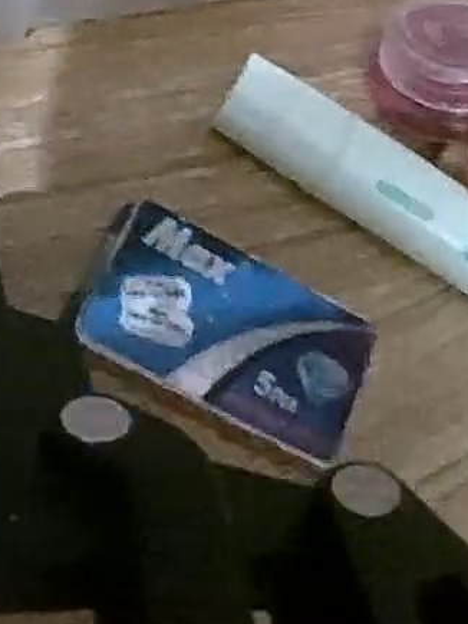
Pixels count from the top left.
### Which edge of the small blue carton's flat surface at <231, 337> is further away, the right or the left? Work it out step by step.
Normal (right, down, forward): (0.41, -0.32, -0.85)
Result: the right edge

